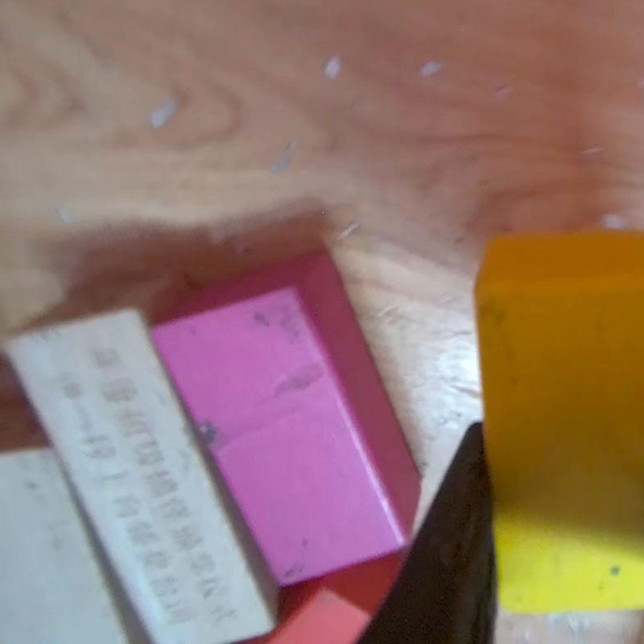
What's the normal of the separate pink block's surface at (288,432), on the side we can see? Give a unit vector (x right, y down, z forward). (-0.32, 0.50, -0.81)
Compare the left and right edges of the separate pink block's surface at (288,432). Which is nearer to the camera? the right edge
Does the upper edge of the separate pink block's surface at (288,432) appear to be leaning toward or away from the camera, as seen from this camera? toward the camera
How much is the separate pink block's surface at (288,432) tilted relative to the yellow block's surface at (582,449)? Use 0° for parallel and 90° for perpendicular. 4 degrees
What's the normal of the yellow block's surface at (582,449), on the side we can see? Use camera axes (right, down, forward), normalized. (-0.36, 0.54, -0.76)
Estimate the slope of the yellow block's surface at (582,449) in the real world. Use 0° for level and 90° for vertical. 5 degrees
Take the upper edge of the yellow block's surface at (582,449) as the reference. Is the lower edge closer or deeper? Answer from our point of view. deeper
